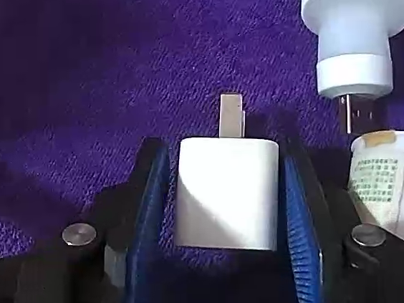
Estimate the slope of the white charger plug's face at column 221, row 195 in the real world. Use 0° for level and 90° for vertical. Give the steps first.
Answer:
Normal (right, down, forward): [-0.15, -0.19, -0.97]
Up: [-0.13, -0.25, -0.96]
Result: 4 deg
